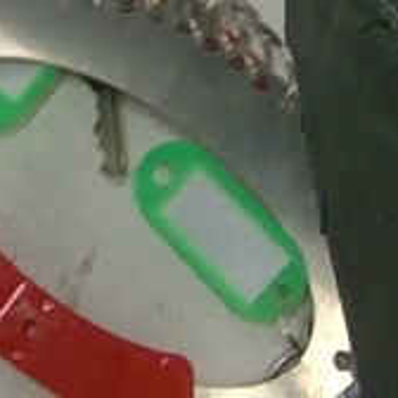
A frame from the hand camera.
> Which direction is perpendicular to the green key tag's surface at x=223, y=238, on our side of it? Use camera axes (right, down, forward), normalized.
x=0.11, y=-0.26, z=-0.96
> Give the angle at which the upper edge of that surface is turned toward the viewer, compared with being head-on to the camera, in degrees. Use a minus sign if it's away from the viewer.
-13
